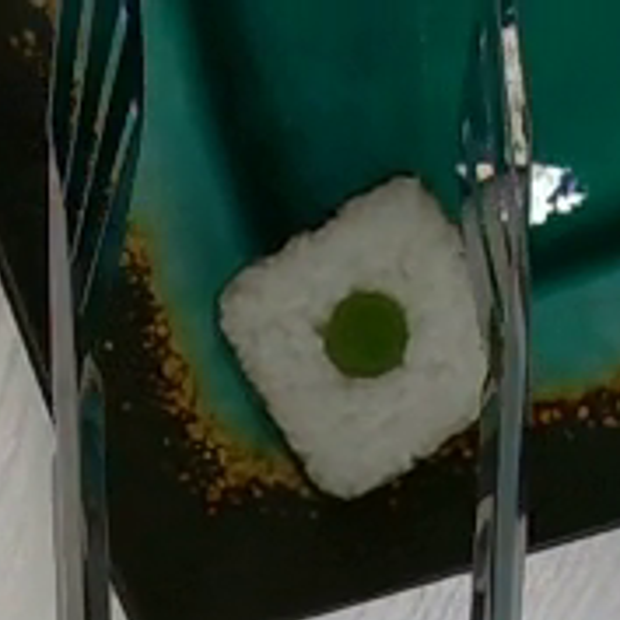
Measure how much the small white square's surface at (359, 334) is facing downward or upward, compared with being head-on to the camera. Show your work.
Normal (right, down, forward): (0.04, -0.14, -0.99)
Result: Upward by 7°
